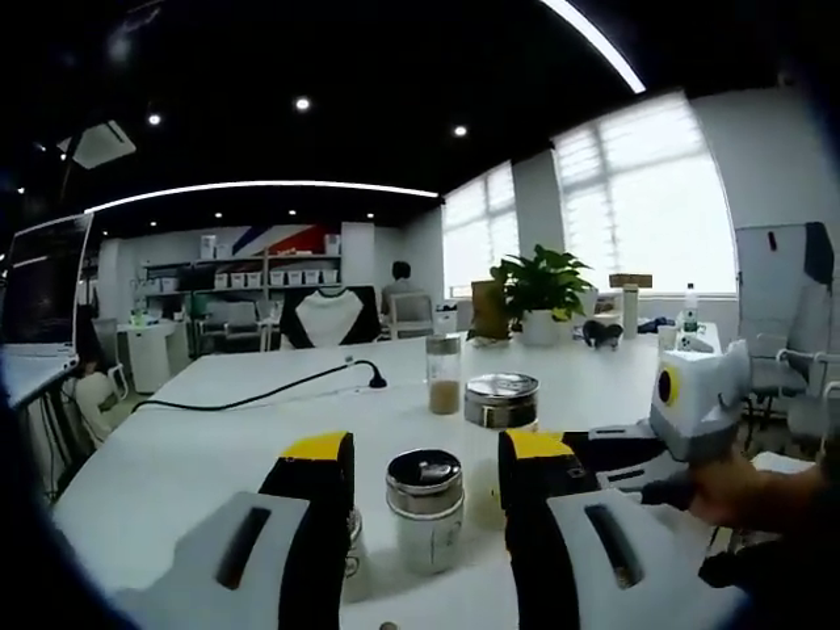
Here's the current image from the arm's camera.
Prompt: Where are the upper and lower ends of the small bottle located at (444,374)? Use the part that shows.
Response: (443,334) and (445,414)

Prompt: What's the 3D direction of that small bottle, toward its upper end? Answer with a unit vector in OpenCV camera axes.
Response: x=-0.04, y=-1.00, z=-0.07

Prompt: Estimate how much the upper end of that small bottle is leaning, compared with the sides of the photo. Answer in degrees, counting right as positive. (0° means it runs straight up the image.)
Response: -2

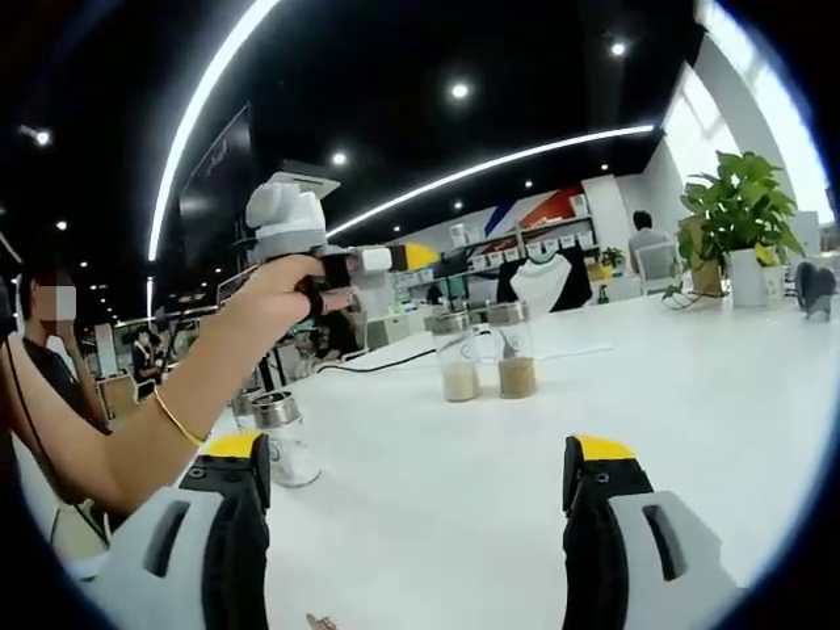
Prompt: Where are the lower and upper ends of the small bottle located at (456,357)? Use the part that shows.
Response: (464,401) and (449,313)

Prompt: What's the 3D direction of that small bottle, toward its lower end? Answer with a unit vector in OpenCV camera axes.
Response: x=0.19, y=0.98, z=0.05

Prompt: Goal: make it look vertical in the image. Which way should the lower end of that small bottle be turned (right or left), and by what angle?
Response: turn it 10 degrees left

